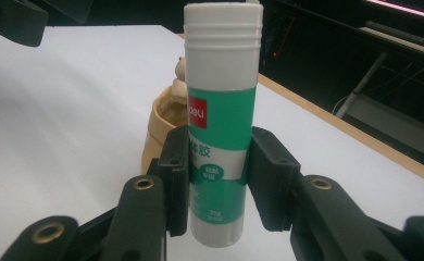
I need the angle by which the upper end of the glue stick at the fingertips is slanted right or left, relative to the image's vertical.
Right by 4°
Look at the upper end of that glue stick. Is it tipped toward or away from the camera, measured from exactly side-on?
Toward
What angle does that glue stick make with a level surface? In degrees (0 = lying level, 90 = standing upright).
70°
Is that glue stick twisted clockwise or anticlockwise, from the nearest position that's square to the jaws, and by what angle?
Clockwise by 1°
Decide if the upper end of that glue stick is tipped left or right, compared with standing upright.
Left
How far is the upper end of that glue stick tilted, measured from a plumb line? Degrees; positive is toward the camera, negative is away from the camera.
-11
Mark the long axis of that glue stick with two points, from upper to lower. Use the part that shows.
229,3 and 213,246
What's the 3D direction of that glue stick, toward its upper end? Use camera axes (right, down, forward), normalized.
(0.05, -0.93, -0.37)
